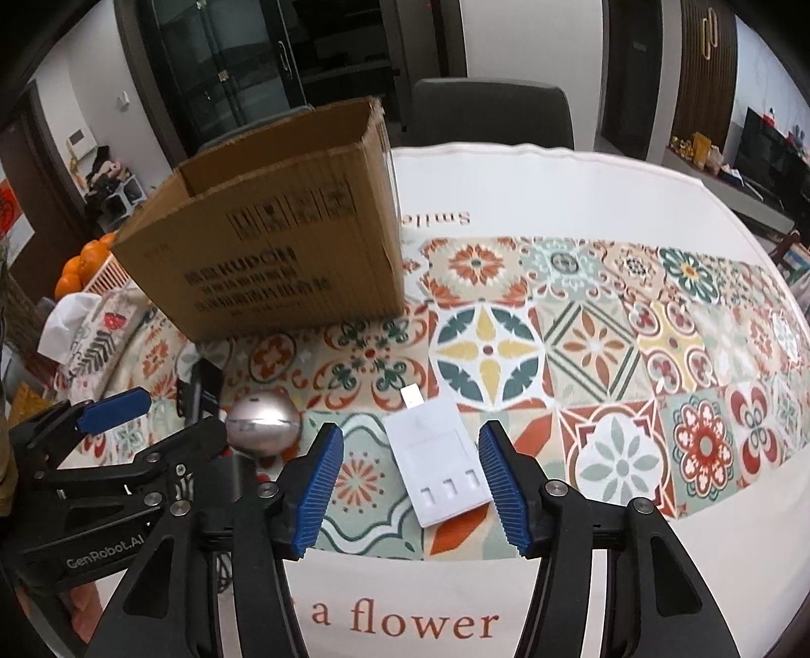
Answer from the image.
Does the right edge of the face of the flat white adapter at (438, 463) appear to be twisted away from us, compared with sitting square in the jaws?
No.
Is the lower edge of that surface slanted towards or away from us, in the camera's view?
Towards us.
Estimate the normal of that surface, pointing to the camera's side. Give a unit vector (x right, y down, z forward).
x=-0.16, y=-0.57, z=-0.81
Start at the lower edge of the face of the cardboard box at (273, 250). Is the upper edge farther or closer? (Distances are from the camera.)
Closer.
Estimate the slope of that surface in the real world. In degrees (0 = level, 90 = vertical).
88 degrees.
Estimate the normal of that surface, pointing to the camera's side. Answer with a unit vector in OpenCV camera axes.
x=0.03, y=0.82, z=-0.57
